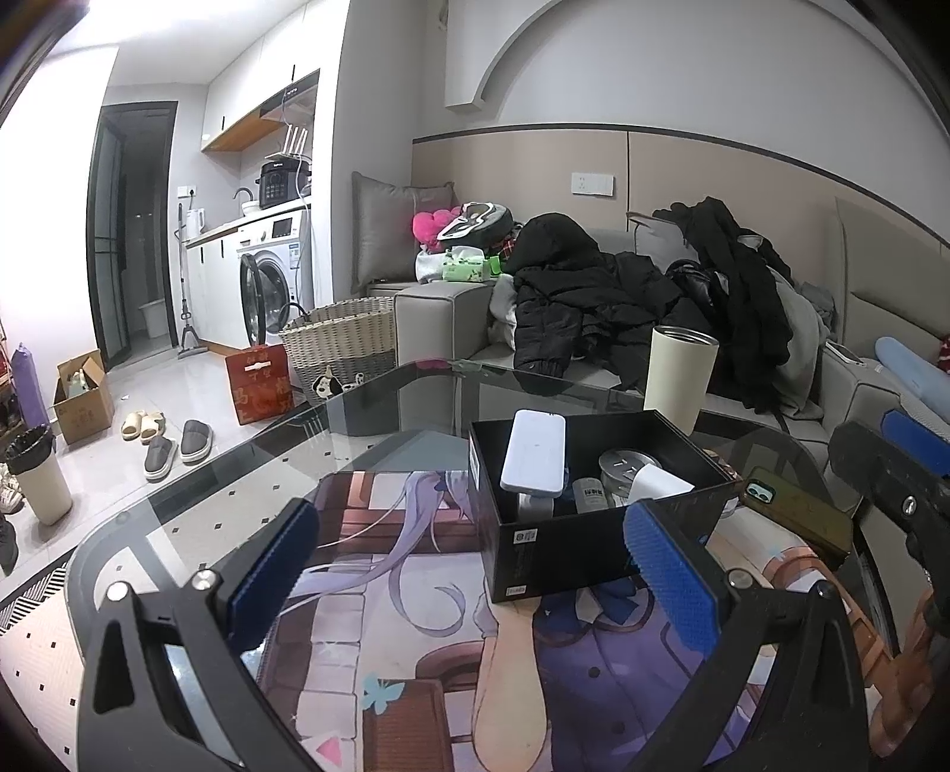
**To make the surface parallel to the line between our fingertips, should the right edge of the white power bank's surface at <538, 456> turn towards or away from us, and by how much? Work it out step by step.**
Normal (right, down, forward): [0.05, -0.86, -0.51]
Line between the fingertips: [1.00, 0.01, 0.02]
Result: Turn it towards us by 2 deg

